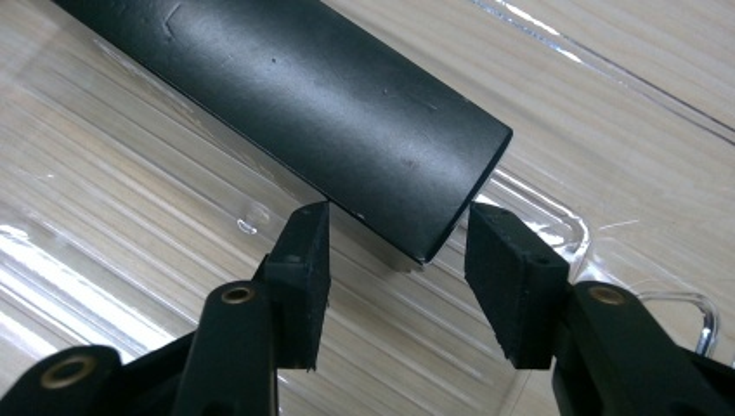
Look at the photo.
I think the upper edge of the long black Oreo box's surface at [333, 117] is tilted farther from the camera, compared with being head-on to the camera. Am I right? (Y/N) Y
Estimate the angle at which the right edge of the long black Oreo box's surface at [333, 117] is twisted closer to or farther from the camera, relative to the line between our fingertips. 1° farther
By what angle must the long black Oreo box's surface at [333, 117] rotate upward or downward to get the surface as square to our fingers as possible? turn it 28° down
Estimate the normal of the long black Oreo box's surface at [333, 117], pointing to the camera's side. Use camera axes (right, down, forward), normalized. x=0.02, y=-0.17, z=-0.99
